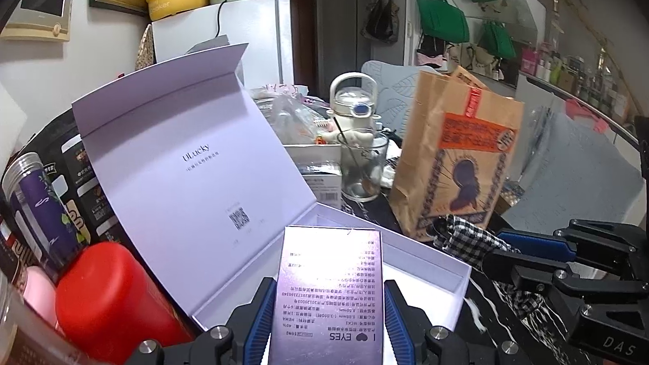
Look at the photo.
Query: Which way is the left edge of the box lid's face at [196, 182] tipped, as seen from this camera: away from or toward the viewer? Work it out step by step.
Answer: Normal (right, down, forward): x=0.63, y=-0.29, z=-0.72
Result: Toward the viewer.
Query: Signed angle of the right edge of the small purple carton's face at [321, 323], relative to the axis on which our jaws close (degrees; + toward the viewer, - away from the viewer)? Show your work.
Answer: Normal (right, down, forward): x=0.01, y=-0.65, z=-0.76
Line between the fingertips: x=1.00, y=0.01, z=0.00
Result: 0
